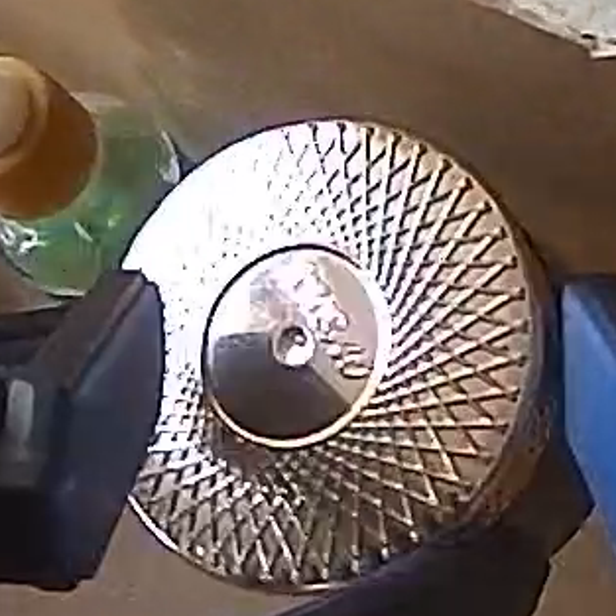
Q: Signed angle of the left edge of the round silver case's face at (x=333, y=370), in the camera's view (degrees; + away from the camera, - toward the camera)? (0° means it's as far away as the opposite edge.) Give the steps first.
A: Normal (right, down, forward): (-0.29, -0.25, -0.92)
Result: 17
